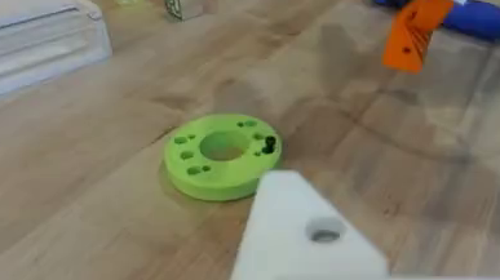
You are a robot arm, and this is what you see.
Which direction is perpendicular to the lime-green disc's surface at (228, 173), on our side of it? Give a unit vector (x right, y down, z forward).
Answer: (-0.05, -0.74, -0.67)
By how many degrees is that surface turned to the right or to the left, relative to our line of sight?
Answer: left by 7°
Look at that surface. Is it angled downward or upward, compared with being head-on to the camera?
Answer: up
